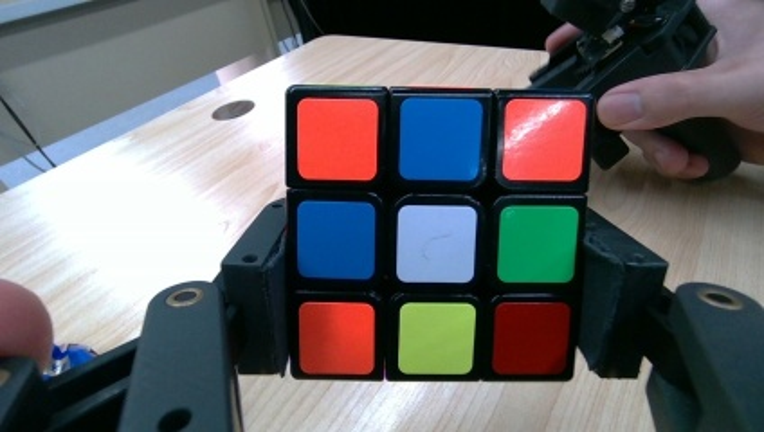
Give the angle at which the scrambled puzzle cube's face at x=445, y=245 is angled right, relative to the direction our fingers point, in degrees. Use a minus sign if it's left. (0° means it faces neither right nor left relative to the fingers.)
-1
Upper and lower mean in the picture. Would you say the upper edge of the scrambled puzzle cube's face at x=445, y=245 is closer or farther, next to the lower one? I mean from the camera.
closer
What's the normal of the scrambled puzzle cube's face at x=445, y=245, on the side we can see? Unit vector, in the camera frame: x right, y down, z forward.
[-0.01, 0.08, -1.00]
